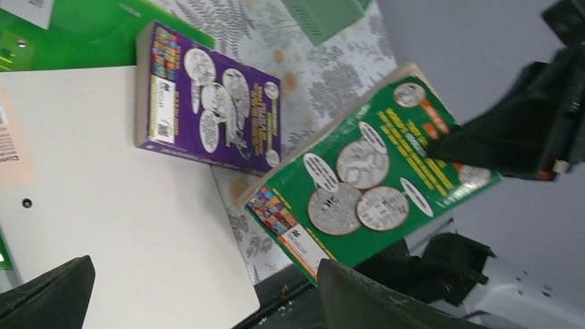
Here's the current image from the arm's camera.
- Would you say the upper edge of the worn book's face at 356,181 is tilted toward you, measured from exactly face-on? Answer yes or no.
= yes
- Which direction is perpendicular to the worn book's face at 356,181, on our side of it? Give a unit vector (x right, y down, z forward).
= x=-0.06, y=0.23, z=-0.97
